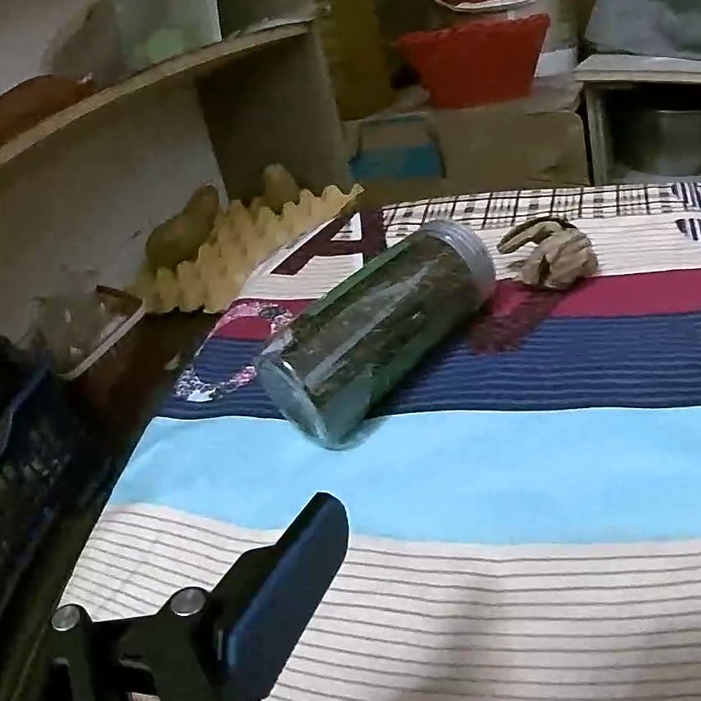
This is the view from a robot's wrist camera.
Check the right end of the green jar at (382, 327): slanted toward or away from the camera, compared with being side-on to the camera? away
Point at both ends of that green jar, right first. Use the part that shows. (484, 240) and (284, 418)
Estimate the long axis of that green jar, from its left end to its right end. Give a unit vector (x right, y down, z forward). (0.70, -0.61, 0.38)
